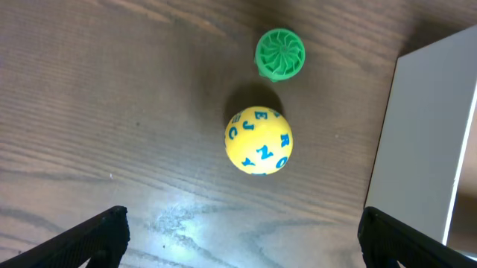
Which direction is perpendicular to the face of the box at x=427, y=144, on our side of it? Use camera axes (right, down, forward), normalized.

[-0.97, -0.23, -0.04]

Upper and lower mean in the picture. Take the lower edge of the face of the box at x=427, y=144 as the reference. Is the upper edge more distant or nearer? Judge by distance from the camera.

more distant

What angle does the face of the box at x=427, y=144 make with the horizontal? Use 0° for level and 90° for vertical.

88°

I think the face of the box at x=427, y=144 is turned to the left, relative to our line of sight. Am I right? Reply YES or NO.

YES

